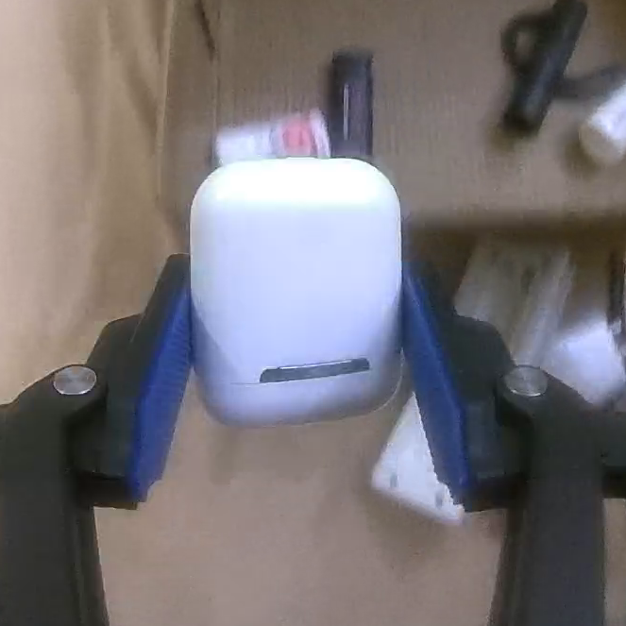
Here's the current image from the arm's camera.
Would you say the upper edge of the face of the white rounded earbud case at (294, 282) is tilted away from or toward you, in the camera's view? toward
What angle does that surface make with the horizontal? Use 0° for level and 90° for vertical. 15°
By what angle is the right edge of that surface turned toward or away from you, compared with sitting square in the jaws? away by 6°
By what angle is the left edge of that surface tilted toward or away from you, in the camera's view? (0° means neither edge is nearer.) toward by 6°
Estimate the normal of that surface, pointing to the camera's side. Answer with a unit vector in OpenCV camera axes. (0.13, 0.21, -0.97)
